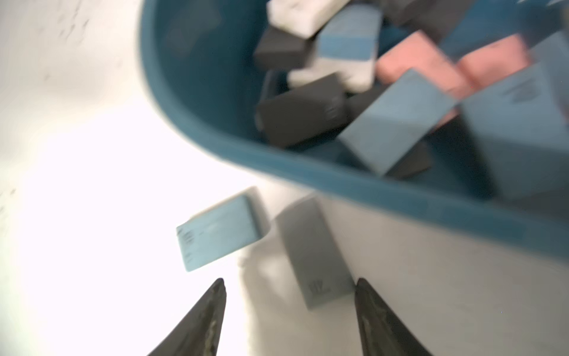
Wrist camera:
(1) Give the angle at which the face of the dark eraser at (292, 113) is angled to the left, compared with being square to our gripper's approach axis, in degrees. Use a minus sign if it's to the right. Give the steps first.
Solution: Normal (right, down, forward): (-0.18, 0.12, -0.98)
Fingers: (0.02, -0.45, 0.89)
Result: 10
